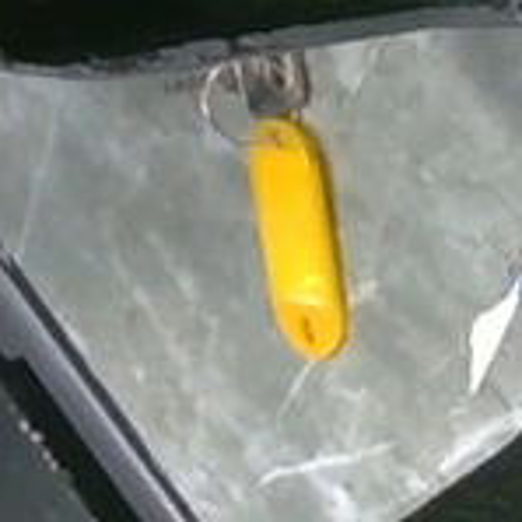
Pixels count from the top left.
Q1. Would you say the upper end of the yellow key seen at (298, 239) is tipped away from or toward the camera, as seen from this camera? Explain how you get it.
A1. Ends: upper (281, 118); lower (315, 360)
Axis, lower to upper (right, down, forward): x=-0.14, y=-0.96, z=-0.26
Result: toward the camera

